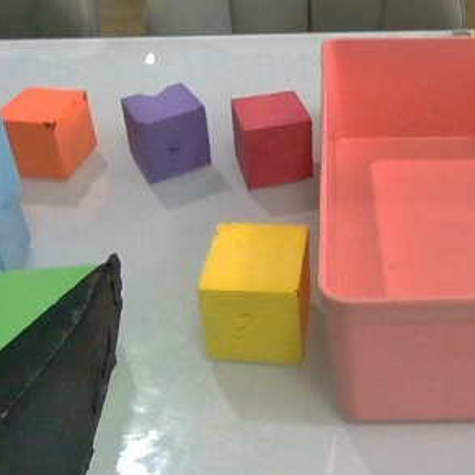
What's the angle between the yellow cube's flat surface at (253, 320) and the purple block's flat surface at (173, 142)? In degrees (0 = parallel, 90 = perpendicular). 36°
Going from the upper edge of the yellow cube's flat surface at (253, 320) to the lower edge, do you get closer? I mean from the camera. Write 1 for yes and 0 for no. 0
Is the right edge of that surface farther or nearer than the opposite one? nearer
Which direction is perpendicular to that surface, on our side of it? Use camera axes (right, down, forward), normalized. [-0.20, 0.64, -0.74]
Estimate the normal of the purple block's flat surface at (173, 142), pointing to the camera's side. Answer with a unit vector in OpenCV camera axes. [0.41, 0.57, -0.71]
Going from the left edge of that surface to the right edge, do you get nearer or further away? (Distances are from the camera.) further away
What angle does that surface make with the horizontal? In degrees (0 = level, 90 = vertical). 89°
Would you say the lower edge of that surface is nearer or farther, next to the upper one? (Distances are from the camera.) farther
